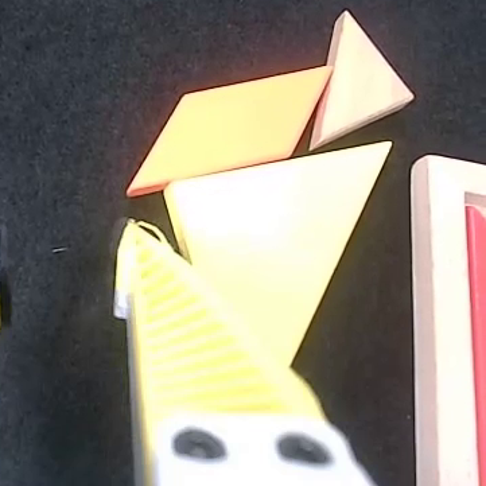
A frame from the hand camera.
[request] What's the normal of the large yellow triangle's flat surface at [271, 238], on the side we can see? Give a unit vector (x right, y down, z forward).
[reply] [0.35, -0.23, -0.91]
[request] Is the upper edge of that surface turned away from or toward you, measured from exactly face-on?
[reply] away
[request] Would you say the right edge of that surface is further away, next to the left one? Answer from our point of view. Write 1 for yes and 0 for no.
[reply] 1
